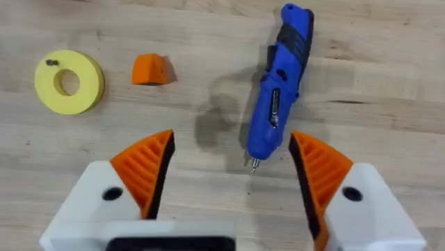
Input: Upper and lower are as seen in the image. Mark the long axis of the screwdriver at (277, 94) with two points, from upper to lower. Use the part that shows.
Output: (303, 6) and (253, 174)
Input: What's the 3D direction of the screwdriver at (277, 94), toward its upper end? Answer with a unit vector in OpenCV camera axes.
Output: (0.27, -0.96, -0.09)
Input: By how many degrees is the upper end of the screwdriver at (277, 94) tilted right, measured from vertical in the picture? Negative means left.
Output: 16
